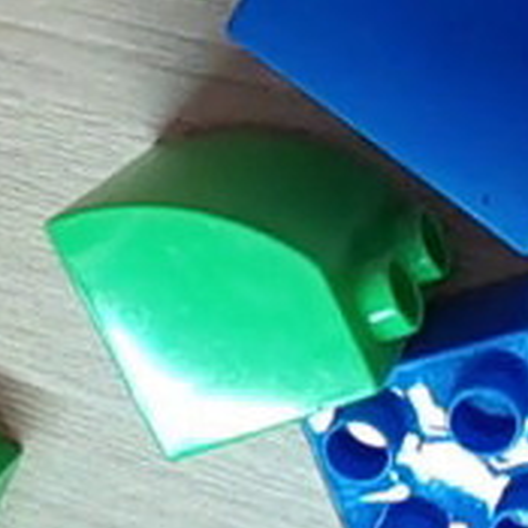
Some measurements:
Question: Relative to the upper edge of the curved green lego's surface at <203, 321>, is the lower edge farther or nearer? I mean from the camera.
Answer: Farther.

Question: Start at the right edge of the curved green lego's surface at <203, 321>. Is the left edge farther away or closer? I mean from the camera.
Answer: Farther away.

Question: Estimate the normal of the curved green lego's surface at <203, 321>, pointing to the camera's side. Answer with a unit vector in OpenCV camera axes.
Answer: (-0.32, 0.35, -0.88)

